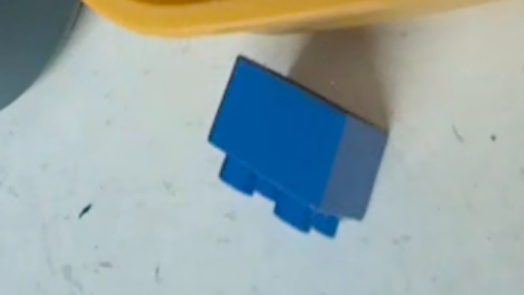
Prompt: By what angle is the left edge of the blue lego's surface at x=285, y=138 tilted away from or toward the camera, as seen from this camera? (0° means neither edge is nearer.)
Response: 22° away from the camera

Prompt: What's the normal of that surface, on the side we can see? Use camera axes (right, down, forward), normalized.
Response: [-0.39, -0.09, -0.92]

